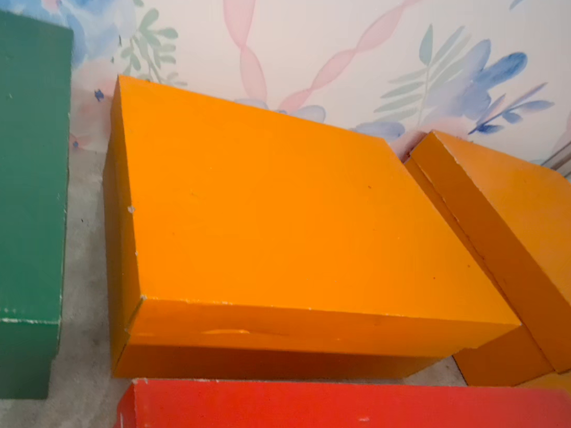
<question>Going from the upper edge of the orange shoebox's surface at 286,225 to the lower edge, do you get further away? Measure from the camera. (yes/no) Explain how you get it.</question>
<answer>Normal (right, down, forward): x=0.50, y=-0.70, z=-0.51
Result: No.</answer>
